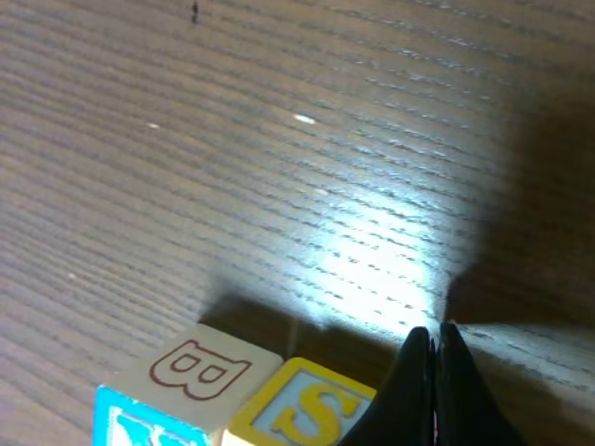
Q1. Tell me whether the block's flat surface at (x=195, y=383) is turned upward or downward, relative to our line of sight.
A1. up

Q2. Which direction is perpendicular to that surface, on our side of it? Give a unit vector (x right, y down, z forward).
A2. x=0.12, y=-0.93, z=-0.35

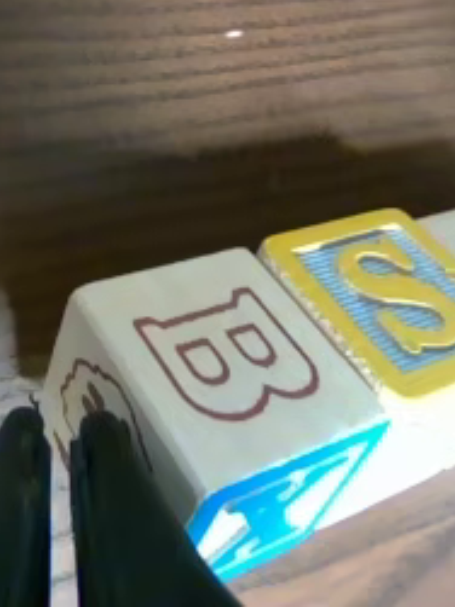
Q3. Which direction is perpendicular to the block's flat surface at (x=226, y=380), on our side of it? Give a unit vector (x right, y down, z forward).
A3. x=0.29, y=-0.67, z=-0.69

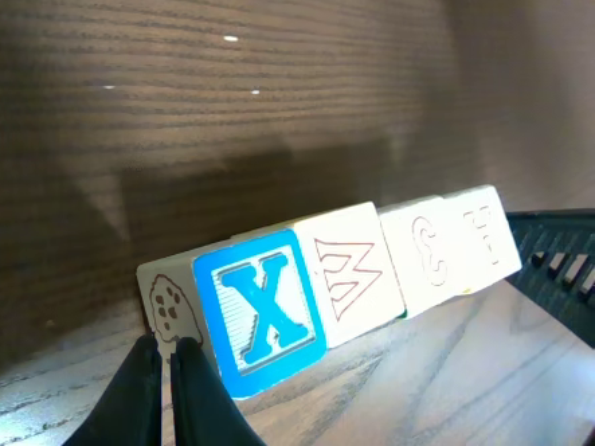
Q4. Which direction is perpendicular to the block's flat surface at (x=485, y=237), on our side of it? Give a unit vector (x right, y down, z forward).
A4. x=0.67, y=-0.15, z=-0.73

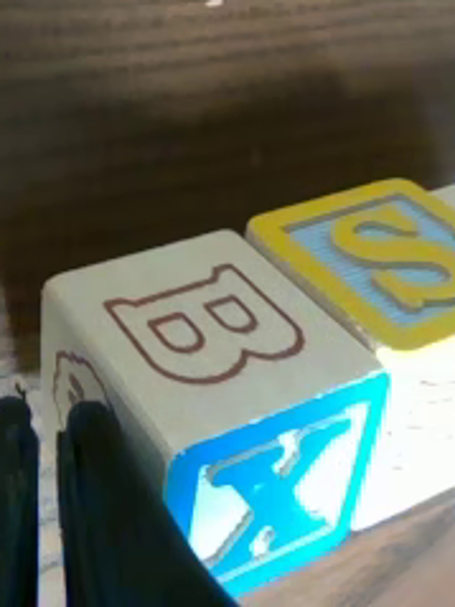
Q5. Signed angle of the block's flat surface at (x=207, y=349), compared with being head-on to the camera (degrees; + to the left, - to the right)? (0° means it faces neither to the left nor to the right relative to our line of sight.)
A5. -9

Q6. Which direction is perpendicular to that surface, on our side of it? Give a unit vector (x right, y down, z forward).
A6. x=0.12, y=-0.75, z=-0.65

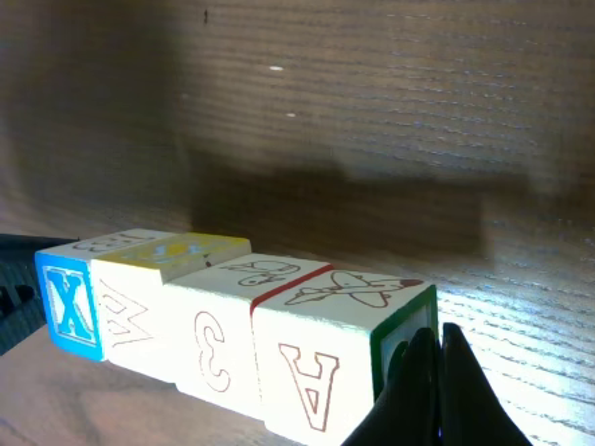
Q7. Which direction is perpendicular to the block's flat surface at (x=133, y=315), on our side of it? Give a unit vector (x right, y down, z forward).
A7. x=-0.65, y=0.16, z=-0.74

